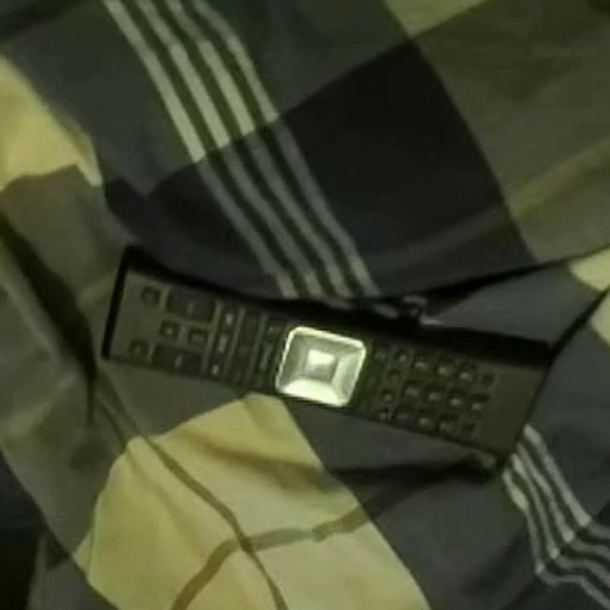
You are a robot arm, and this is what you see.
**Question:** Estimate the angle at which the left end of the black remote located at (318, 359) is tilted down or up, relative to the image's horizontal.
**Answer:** up by 12°

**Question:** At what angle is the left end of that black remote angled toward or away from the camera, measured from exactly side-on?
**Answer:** toward the camera by 6°

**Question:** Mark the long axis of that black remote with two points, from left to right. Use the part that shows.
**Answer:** (108, 314) and (536, 406)

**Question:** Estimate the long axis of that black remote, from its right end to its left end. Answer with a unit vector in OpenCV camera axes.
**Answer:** (-0.97, -0.22, -0.09)

